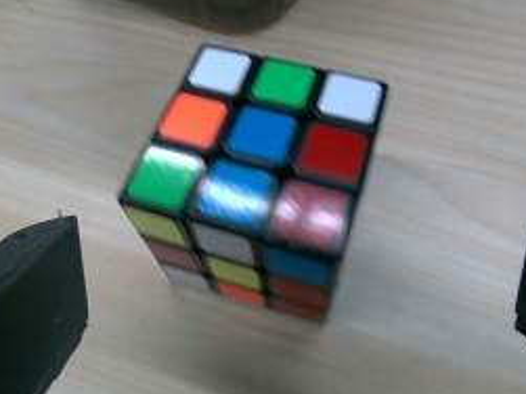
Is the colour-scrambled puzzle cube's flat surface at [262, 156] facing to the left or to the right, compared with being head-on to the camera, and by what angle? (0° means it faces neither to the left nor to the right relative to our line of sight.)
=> To the left by 3 degrees
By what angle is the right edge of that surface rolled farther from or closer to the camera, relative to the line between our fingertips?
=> Closer to the camera by 3 degrees
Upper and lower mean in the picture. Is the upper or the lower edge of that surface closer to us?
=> The lower edge
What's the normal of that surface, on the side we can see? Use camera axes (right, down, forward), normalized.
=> (-0.04, -0.49, -0.87)
